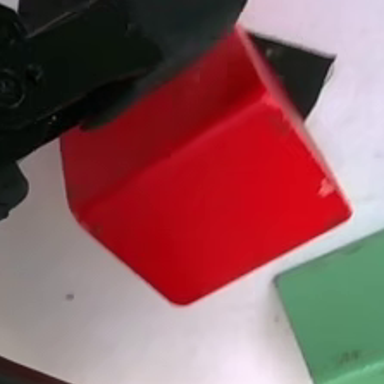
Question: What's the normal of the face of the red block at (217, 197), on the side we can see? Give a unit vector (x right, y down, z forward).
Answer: x=0.20, y=0.66, z=-0.72

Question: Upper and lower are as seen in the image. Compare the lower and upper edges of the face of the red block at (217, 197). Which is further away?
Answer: lower

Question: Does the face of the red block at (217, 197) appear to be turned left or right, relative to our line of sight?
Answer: right

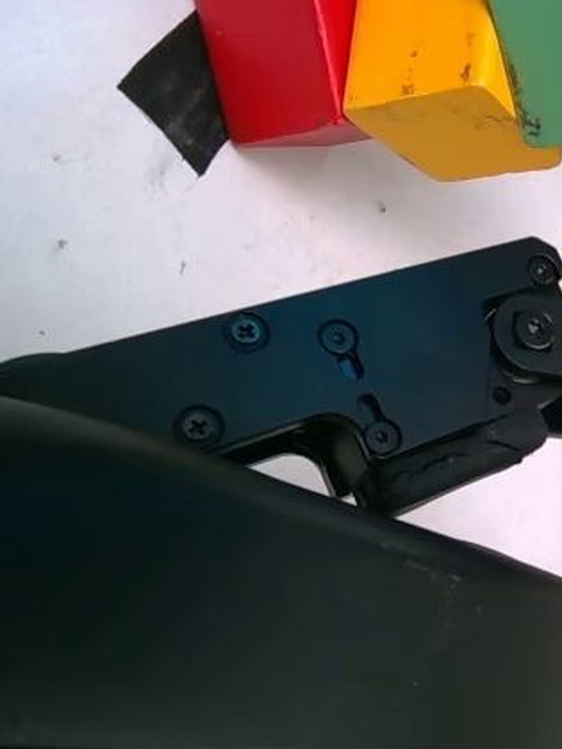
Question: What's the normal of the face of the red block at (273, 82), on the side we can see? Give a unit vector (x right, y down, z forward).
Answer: x=-0.74, y=0.31, z=-0.60

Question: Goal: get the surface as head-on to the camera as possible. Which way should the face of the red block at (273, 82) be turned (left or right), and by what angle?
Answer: turn it right by 48°

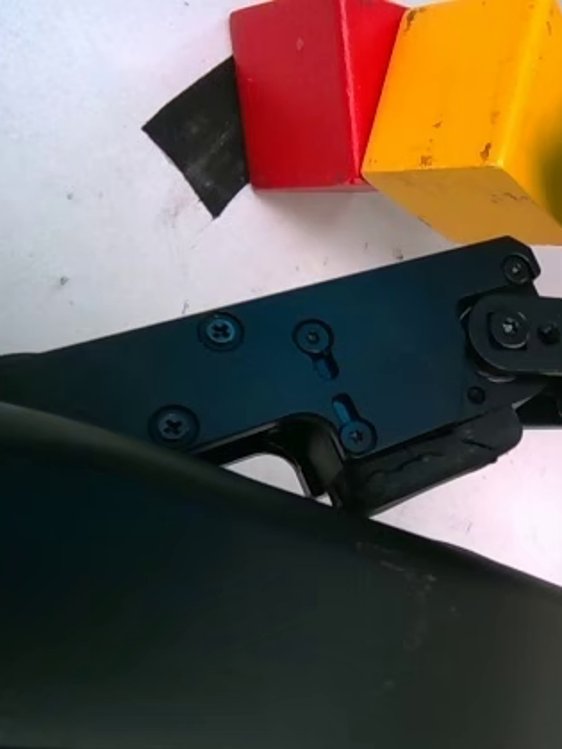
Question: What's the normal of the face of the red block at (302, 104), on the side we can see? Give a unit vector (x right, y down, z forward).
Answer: x=-0.79, y=0.22, z=-0.57

